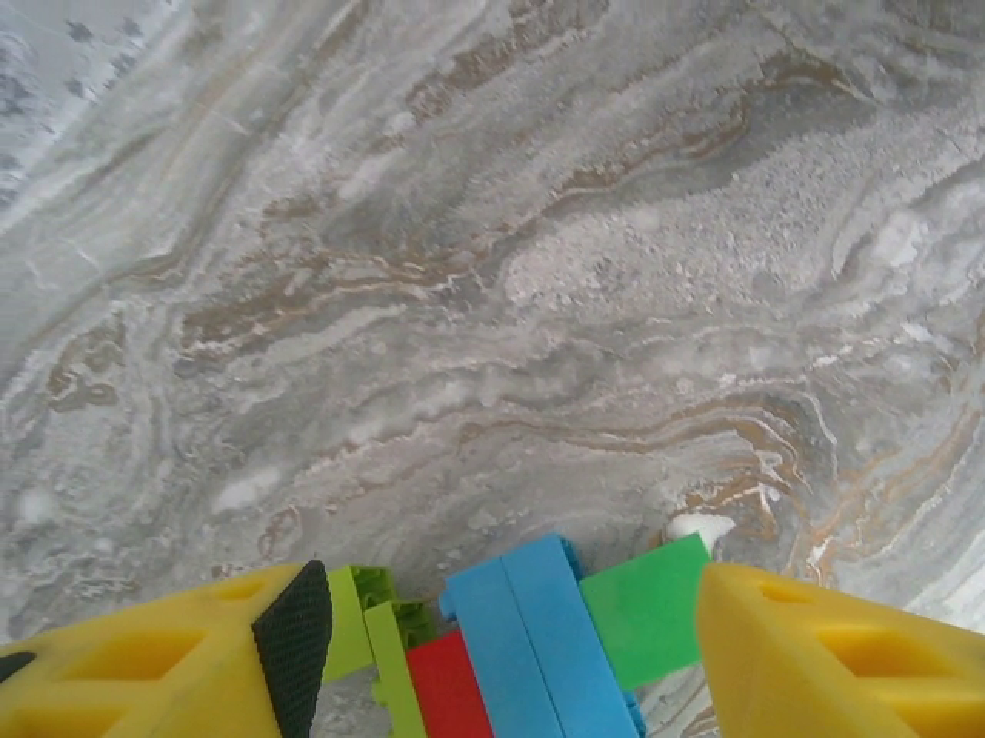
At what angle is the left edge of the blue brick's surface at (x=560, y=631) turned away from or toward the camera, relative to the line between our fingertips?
away by 13°
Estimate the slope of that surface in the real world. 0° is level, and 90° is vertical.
0°
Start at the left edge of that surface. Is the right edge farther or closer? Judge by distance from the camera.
closer
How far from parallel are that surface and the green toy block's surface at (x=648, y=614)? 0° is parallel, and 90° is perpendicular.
2°
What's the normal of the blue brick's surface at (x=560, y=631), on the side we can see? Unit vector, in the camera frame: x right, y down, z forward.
(-0.26, -0.33, -0.91)
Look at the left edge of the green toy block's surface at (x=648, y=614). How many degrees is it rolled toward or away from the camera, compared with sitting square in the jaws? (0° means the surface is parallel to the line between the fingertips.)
away by 13°
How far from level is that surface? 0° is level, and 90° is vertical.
2°
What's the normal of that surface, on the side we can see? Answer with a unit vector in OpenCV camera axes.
(-0.26, -0.29, -0.92)
